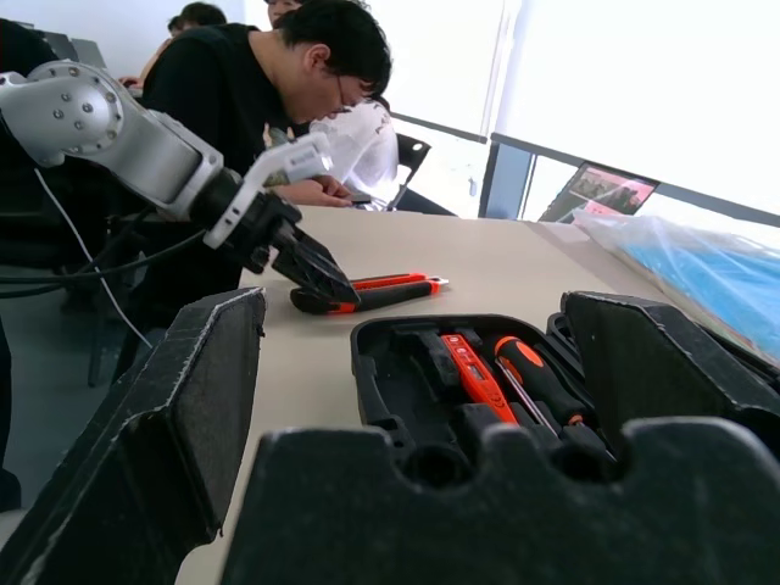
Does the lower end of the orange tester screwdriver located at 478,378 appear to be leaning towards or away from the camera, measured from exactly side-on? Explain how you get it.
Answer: Ends: lower 512,427; upper 447,332
Axis, upper to lower (right, down, forward): x=0.26, y=0.46, z=-0.85
Result: towards
